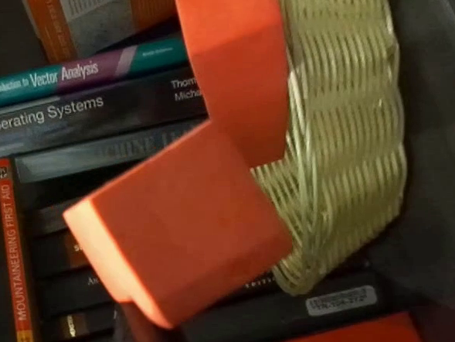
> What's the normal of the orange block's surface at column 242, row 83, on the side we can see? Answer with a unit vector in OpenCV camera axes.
x=0.22, y=0.89, z=-0.39
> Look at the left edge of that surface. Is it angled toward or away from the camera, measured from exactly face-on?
Toward the camera
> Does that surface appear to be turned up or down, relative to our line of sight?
Down
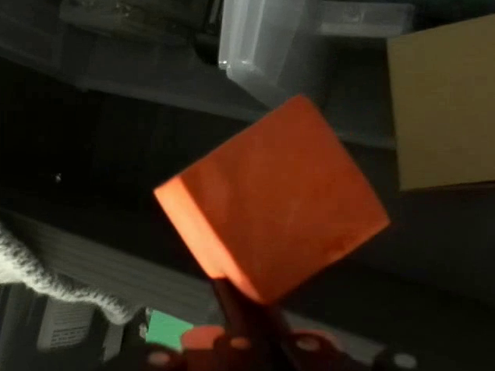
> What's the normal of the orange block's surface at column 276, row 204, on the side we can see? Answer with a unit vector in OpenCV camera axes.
x=0.20, y=-0.17, z=-0.96
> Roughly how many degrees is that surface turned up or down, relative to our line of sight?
Up by 8°
